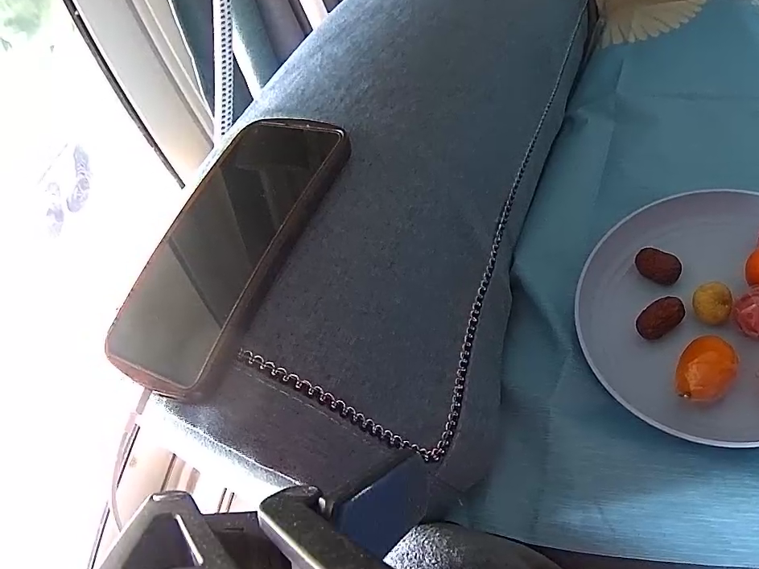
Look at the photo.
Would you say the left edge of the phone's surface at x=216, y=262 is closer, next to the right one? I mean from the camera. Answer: No.
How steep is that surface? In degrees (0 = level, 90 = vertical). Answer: 12°.
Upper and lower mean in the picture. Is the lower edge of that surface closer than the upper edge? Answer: Yes.
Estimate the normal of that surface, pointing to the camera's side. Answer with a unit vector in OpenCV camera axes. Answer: (-0.22, -0.56, -0.80)
